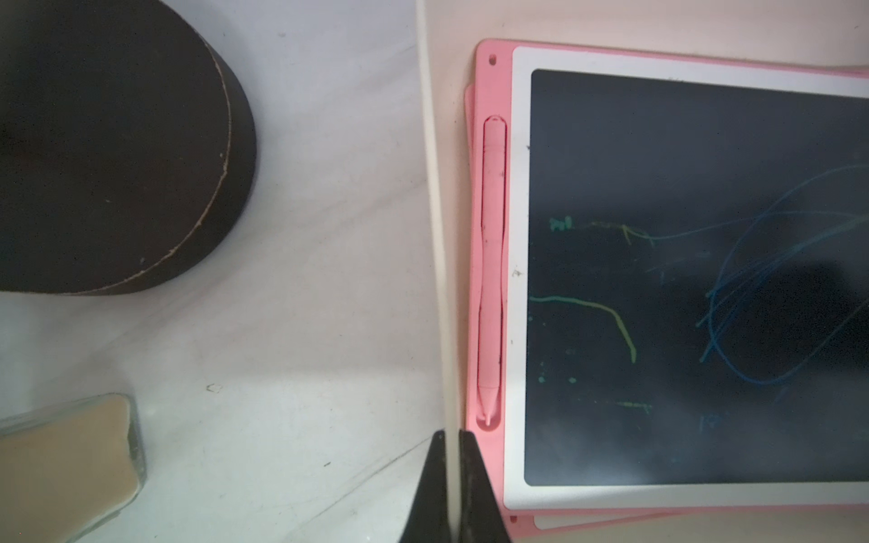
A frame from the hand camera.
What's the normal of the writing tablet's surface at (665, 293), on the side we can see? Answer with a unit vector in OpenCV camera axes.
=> [0.03, -0.03, -1.00]
